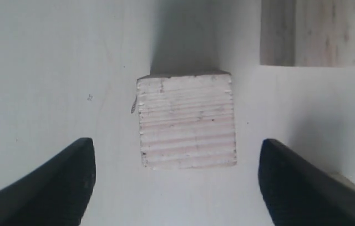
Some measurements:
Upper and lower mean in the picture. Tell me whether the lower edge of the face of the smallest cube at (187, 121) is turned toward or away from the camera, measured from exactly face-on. Away
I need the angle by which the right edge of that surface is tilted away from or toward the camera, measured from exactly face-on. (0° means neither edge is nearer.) 1° toward
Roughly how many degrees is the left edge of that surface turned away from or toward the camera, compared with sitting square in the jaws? 4° away
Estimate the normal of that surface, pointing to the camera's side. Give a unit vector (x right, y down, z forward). [-0.06, 0.15, -0.99]
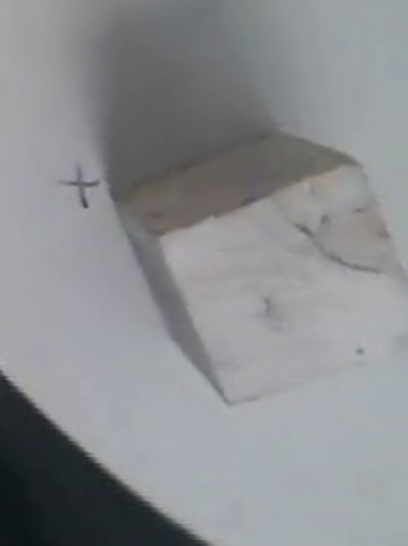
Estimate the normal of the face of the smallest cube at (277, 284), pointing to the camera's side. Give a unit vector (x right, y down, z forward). [0.28, 0.26, -0.92]
